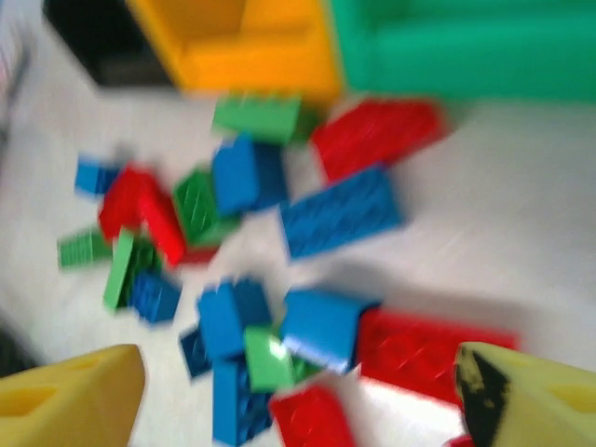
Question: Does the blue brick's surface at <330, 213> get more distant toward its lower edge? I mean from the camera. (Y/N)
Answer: N

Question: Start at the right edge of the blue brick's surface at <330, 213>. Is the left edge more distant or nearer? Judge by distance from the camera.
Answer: more distant

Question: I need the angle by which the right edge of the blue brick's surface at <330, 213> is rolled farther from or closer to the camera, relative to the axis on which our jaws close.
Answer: 34° closer

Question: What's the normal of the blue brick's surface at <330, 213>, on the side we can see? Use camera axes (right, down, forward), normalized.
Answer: (-0.56, -0.11, -0.82)

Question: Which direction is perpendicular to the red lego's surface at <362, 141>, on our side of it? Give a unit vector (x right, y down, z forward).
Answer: (-0.52, -0.02, -0.85)

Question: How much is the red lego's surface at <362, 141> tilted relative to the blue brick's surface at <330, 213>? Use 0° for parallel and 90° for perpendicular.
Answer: 7°

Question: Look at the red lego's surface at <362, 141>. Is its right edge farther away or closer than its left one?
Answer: closer

